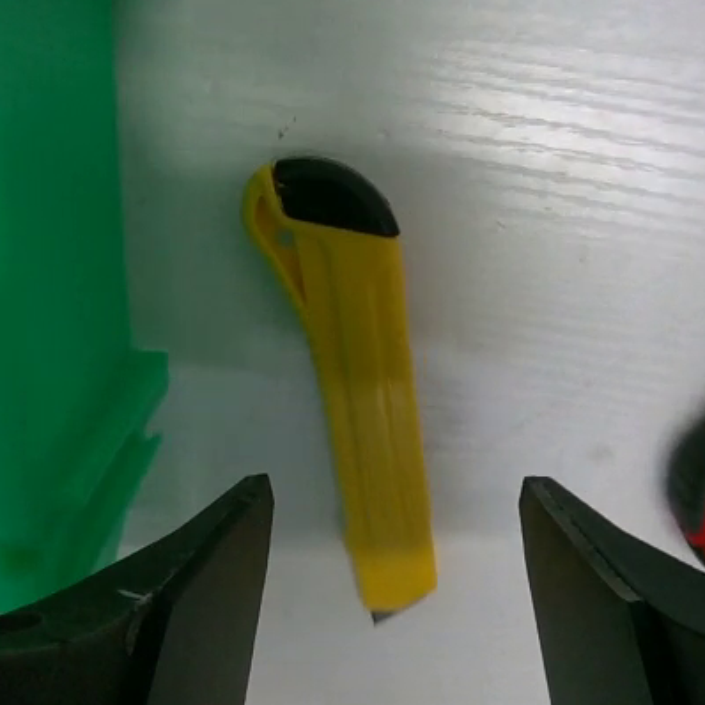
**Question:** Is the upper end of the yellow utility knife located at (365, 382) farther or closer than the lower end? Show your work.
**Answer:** Ends: upper (324, 152); lower (405, 611)
Axis, lower to upper (right, down, forward): [-0.16, -0.91, -0.39]
Result: Closer

